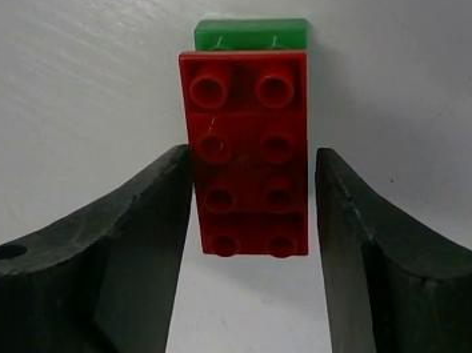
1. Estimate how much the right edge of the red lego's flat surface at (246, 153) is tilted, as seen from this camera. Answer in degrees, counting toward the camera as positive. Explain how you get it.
Normal (right, down, forward): [-0.09, 0.55, -0.83]
Result: 5
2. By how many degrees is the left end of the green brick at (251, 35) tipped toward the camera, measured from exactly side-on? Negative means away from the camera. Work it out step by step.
Ends: left (194, 37); right (307, 32)
Axis, right to left (right, down, forward): [-0.99, 0.03, 0.10]
Result: -3
